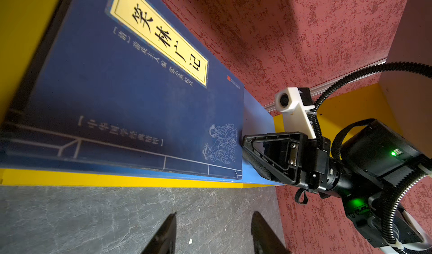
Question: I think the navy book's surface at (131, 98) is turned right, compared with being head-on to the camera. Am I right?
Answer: Yes.

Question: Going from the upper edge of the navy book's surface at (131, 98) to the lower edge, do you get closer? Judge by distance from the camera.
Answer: Yes.

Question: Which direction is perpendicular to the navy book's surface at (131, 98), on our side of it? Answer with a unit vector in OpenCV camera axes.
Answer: x=0.78, y=-0.21, z=-0.59

